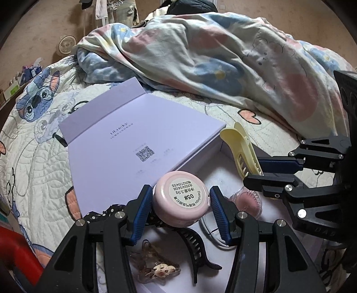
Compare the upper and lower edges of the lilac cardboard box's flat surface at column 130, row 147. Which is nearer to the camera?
Lower
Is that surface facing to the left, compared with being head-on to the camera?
Yes
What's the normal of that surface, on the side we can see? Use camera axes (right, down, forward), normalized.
x=-0.15, y=-0.69, z=-0.70
